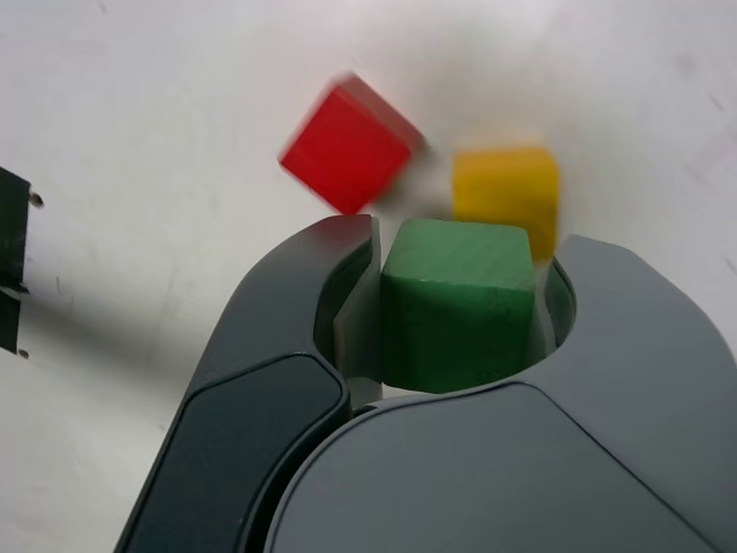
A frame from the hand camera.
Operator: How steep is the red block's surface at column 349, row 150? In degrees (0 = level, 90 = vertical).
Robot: 1°.
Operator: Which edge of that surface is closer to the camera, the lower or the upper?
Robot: Upper.
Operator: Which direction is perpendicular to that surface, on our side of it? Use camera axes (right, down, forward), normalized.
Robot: (-0.18, 0.48, -0.85)
